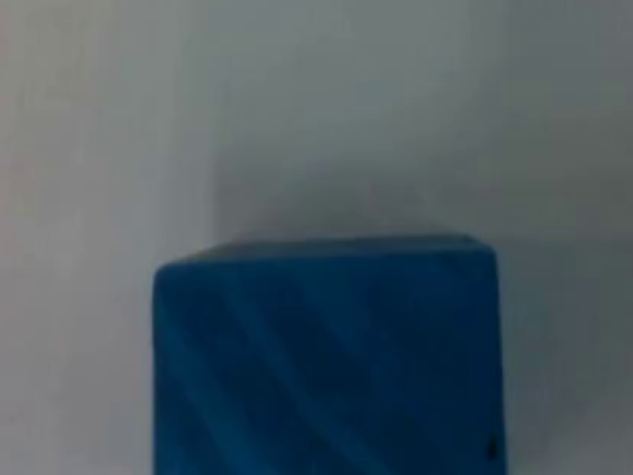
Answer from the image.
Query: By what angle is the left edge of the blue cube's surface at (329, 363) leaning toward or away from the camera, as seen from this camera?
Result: 4° away from the camera
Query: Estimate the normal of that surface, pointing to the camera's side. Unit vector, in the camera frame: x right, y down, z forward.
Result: [-0.09, 0.02, -1.00]
